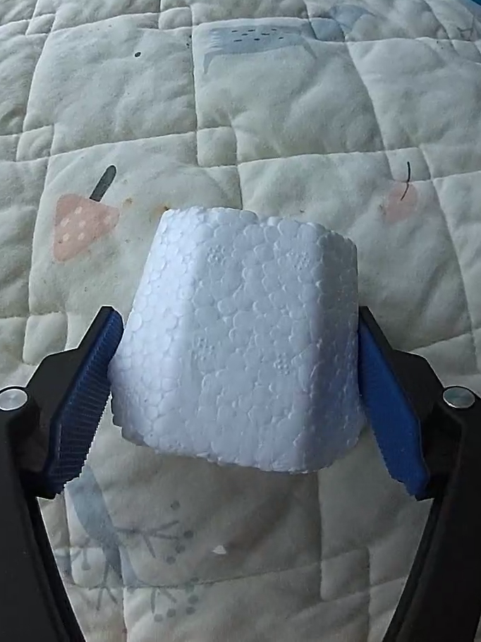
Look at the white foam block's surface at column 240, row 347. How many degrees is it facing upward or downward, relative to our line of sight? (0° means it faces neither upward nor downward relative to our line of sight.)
up by 10°
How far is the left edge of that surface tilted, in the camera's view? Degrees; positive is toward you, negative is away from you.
2
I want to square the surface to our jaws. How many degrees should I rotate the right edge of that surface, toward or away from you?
0°
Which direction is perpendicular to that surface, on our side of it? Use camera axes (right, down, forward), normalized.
x=0.03, y=-0.23, z=-0.97
